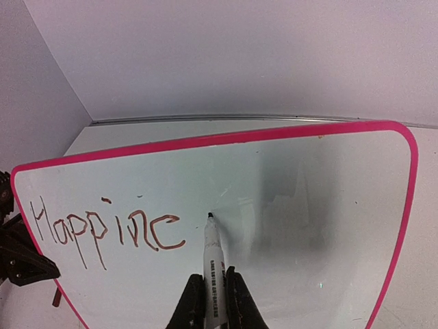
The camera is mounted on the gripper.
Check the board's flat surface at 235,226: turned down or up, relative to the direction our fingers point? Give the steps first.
Normal (right, down, forward): x=-0.15, y=0.29, z=-0.94
Fingers: x=-0.02, y=-0.44, z=0.90
Result: up
